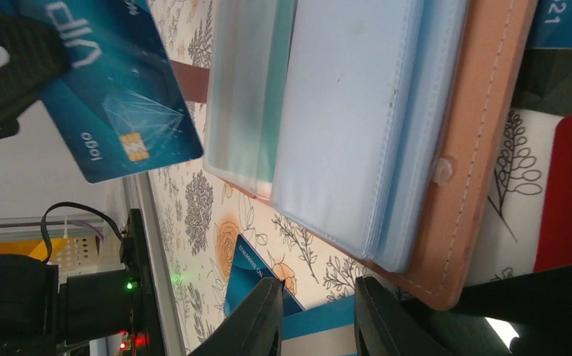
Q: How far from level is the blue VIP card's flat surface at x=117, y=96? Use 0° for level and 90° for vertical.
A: 58°.
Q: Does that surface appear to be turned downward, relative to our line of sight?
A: Yes.
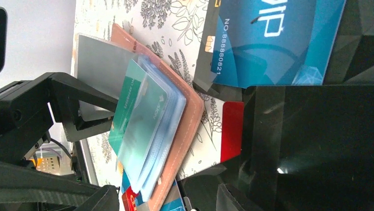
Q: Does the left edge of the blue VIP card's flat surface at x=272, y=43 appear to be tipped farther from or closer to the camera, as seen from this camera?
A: Farther.
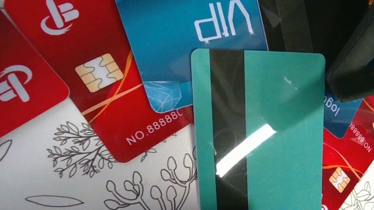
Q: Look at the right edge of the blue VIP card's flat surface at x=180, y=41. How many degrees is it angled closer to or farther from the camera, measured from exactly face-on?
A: 8° farther.
